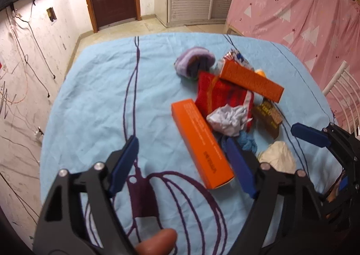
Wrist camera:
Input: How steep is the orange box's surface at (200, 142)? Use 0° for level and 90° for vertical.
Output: 2°
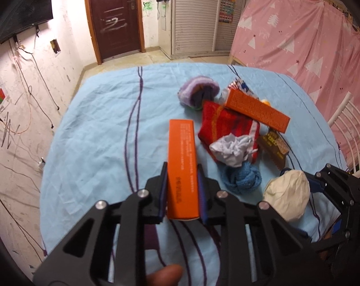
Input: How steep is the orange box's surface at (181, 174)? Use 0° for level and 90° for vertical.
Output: 3°
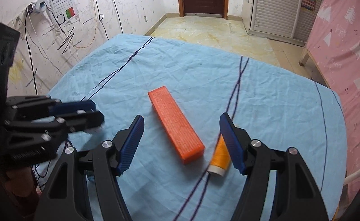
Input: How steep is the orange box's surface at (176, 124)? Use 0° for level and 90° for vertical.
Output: 1°
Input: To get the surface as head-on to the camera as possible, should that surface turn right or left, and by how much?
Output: turn it 6° right
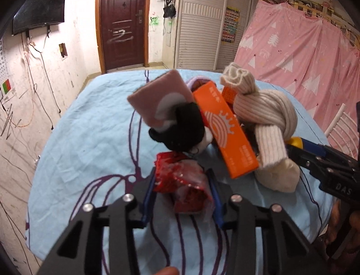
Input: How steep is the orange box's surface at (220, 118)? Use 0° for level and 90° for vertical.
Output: 40°
